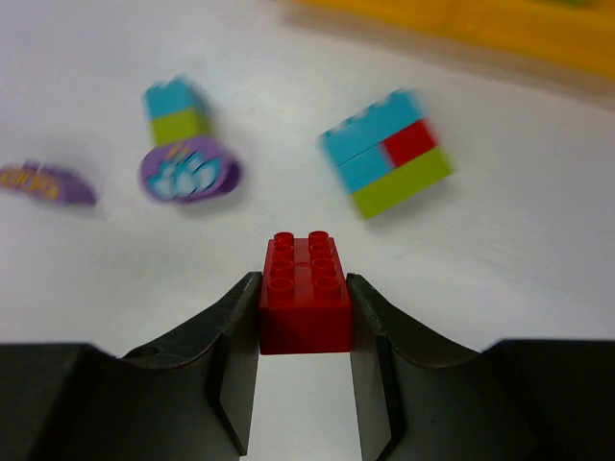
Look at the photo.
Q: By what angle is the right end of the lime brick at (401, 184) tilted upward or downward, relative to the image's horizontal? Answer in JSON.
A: {"direction": "up", "degrees": 30}
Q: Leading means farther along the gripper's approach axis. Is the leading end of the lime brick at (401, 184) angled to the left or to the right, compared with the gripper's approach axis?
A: right
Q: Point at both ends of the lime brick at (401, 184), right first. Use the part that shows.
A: (446, 158) and (358, 208)
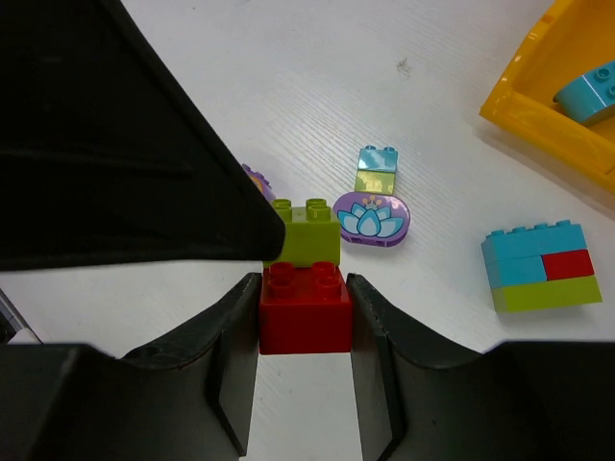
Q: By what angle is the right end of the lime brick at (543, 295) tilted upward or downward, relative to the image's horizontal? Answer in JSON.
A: {"direction": "up", "degrees": 7}
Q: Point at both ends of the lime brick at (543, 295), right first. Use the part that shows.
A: (599, 288) and (494, 301)
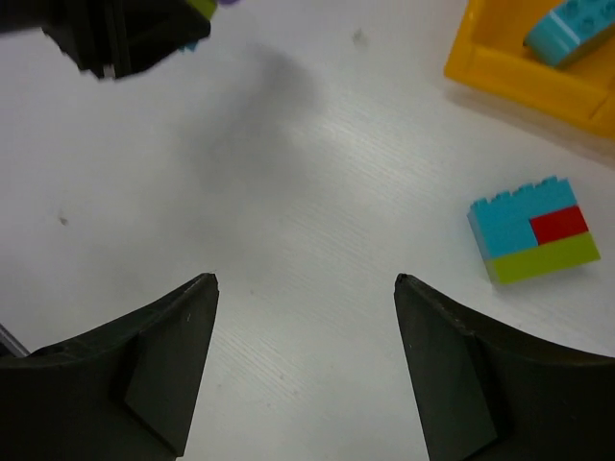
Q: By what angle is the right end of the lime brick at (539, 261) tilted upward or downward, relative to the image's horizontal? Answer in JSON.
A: {"direction": "up", "degrees": 15}
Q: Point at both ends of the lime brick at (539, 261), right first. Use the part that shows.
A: (596, 246) and (488, 274)
